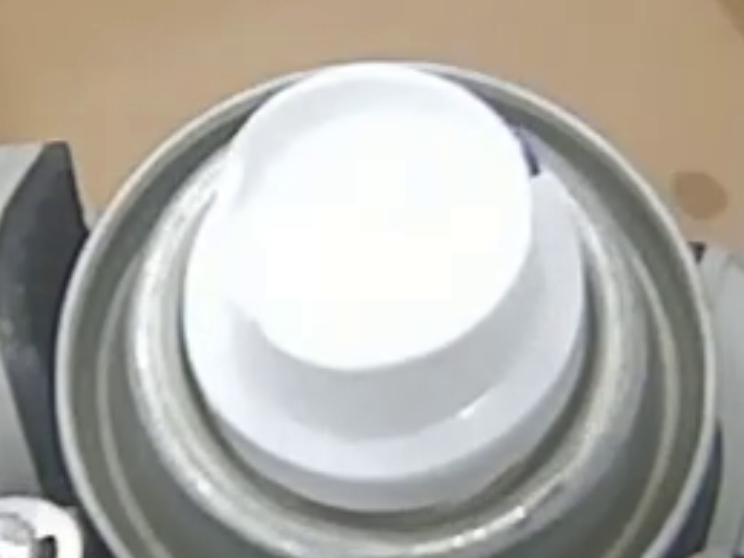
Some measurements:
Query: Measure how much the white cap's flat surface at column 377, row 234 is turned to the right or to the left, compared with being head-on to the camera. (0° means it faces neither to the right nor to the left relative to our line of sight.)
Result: left by 4 degrees
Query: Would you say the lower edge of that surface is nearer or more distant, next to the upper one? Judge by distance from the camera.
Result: nearer
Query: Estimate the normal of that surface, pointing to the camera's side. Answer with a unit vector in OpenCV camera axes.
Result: [-0.07, -0.33, -0.94]
